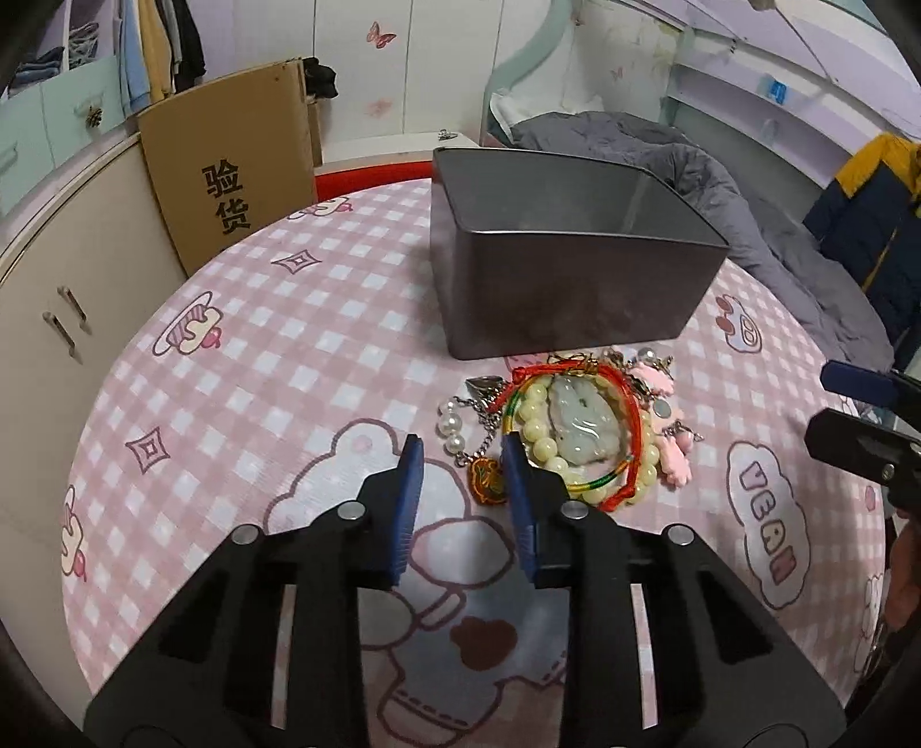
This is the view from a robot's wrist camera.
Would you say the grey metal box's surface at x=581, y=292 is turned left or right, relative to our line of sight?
Right
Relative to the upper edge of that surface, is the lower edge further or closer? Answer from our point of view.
Further
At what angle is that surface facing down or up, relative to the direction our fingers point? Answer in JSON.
{"direction": "down", "degrees": 36}
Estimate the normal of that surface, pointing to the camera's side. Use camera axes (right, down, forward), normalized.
(0.17, 0.80, -0.58)
